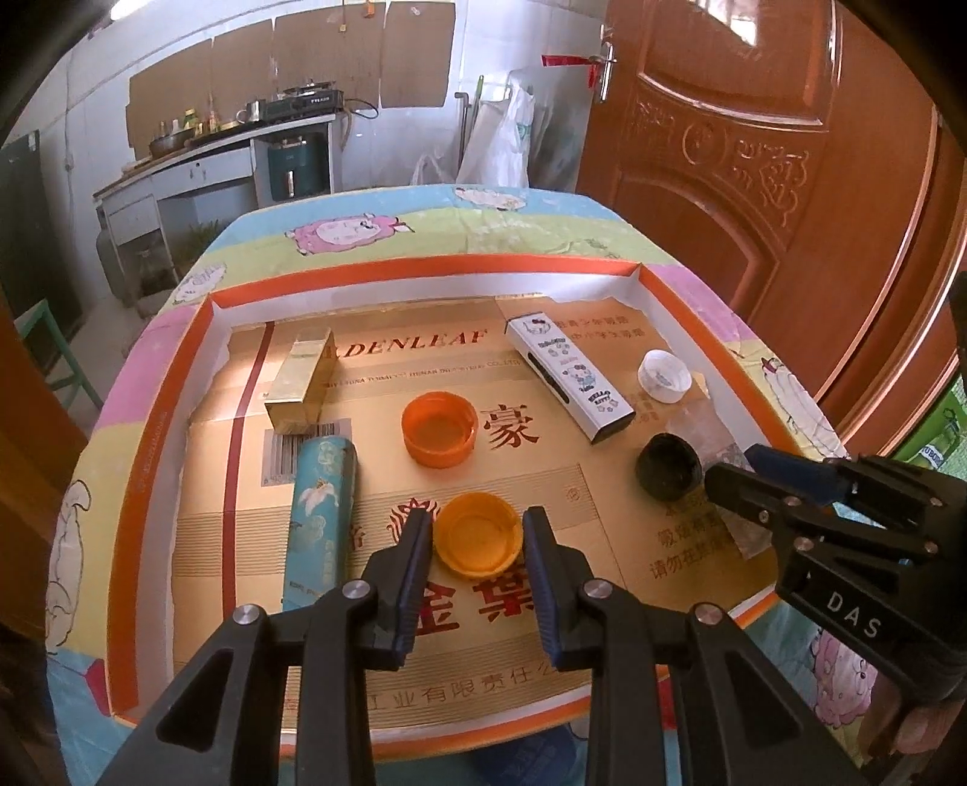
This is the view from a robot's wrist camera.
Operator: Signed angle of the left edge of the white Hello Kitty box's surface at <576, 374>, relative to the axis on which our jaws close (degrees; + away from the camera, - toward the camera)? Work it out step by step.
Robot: Normal (right, down, forward): [0.10, -0.65, -0.75]
Line between the fingertips: [1.00, 0.01, 0.02]
Result: -5
